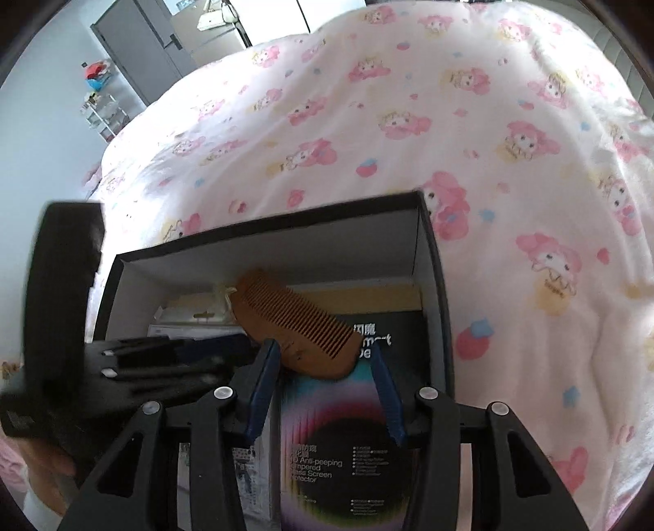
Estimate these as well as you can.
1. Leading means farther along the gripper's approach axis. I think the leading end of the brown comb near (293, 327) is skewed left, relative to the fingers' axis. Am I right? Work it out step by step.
Ends: left (236, 283); right (352, 368)
Axis, right to left (right, down, forward): (-0.79, -0.42, 0.45)
Fingers: (-0.01, -0.20, 0.98)
Result: Yes
